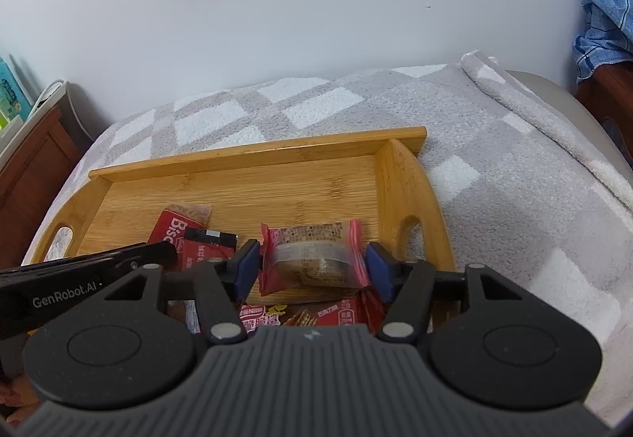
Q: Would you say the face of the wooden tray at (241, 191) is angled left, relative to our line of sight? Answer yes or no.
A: Yes
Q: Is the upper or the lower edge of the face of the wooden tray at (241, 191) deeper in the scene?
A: Upper
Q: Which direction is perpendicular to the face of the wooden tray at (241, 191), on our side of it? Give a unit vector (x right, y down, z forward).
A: x=-0.21, y=-0.54, z=-0.81
